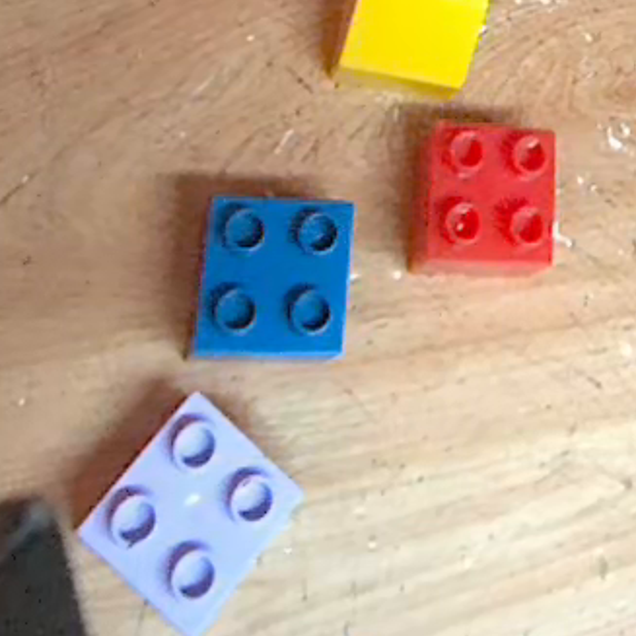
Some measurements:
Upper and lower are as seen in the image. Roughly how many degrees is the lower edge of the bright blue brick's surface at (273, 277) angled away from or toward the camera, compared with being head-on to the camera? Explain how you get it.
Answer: Normal (right, down, forward): x=0.08, y=-0.08, z=-0.99
Result: Toward by 6 deg.
